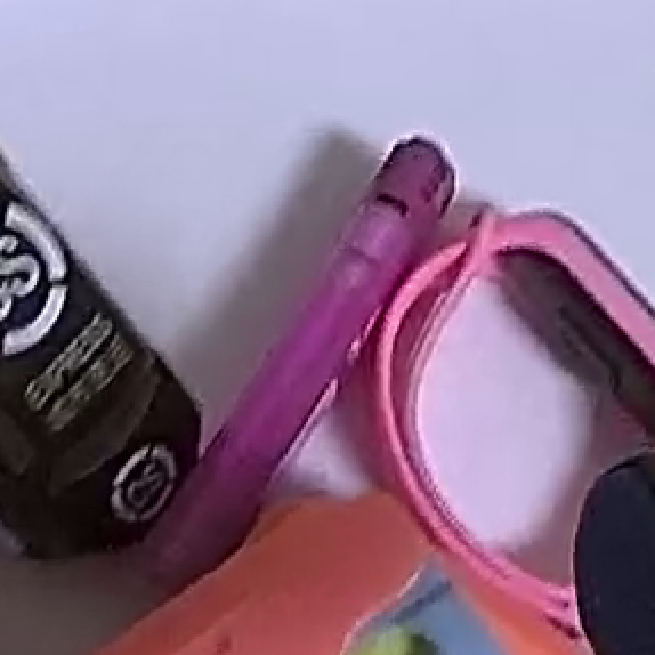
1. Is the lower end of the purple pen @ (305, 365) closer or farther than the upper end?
closer
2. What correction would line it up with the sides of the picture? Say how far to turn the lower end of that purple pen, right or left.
turn it 32° right
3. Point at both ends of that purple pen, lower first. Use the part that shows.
(163, 580) and (438, 144)
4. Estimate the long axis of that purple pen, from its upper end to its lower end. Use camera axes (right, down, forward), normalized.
x=-0.49, y=0.80, z=-0.35
